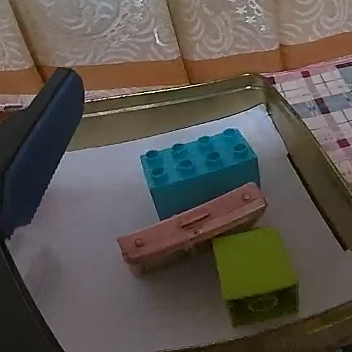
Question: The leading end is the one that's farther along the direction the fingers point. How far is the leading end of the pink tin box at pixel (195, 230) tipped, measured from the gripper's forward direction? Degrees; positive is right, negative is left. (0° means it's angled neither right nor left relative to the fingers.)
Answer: 61

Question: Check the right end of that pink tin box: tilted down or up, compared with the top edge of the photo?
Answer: up

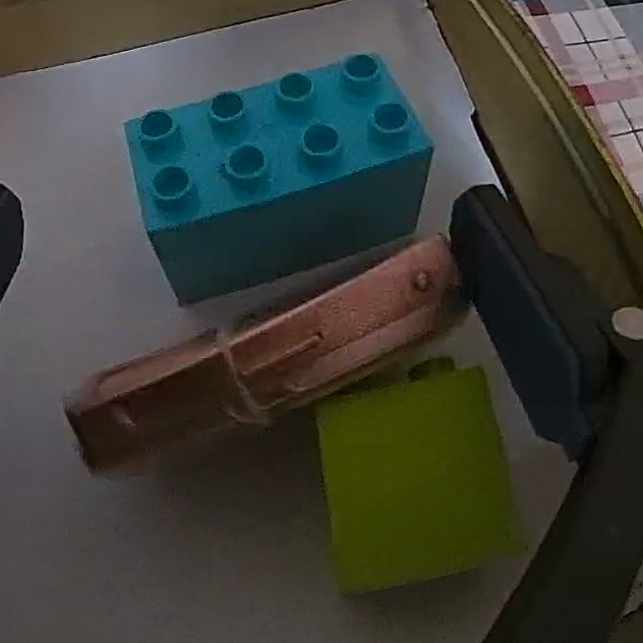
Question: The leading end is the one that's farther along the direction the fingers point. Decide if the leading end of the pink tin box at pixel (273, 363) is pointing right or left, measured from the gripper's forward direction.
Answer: right

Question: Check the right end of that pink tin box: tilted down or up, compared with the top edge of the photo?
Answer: up

